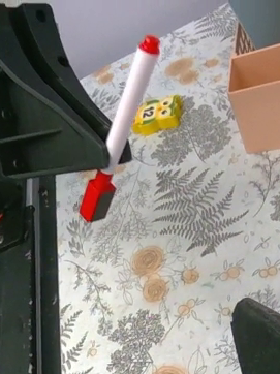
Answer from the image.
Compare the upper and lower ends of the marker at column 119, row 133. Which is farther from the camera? Lower
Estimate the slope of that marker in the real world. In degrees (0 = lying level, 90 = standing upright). 48 deg
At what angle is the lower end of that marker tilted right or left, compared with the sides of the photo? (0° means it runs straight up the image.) Left by 19 deg
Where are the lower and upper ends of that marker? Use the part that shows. column 89, row 221 and column 153, row 36
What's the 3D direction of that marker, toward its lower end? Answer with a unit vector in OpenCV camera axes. x=-0.32, y=0.77, z=0.55
